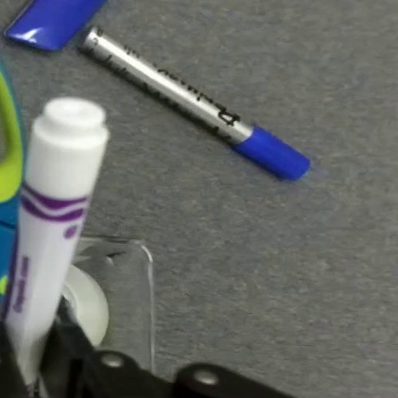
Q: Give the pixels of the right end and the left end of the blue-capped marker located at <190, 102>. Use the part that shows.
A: <305, 173> and <84, 36>
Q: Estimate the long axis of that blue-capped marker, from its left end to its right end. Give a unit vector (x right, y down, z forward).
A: [0.74, 0.50, 0.45]
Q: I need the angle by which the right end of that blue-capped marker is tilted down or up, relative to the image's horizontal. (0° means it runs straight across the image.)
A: Down by 32°
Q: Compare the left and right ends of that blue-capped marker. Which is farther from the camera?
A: The right end
